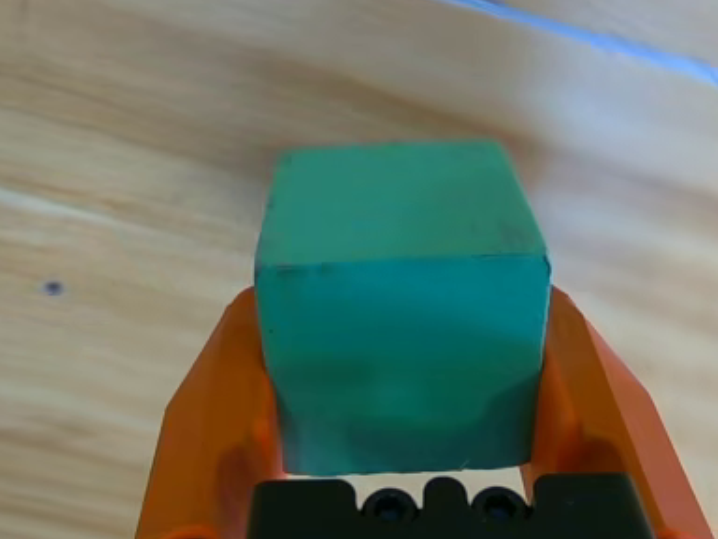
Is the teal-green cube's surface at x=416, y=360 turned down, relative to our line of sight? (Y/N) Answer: Y
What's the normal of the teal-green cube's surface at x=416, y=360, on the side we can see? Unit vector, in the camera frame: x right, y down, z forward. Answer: [0.01, 0.49, -0.87]
